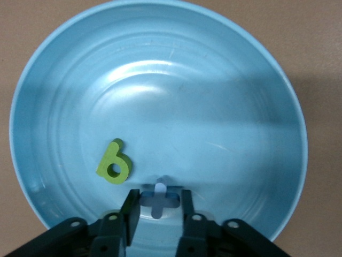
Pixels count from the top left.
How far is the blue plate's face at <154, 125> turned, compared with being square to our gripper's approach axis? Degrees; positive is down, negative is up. 9
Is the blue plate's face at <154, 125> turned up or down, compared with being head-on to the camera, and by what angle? 13° down
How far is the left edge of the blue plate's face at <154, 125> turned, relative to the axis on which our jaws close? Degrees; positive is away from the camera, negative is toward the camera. 7
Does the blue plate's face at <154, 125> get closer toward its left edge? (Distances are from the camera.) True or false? false
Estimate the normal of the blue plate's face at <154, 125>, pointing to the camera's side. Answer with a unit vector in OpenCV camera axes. x=-0.13, y=0.23, z=-0.96
